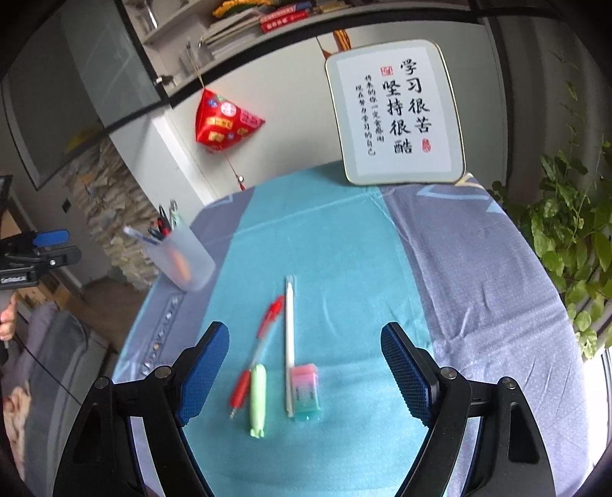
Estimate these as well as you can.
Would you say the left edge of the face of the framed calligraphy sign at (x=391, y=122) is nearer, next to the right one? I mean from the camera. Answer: no
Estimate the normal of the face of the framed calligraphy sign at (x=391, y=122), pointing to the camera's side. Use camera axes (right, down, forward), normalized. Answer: [-0.49, 0.33, -0.81]
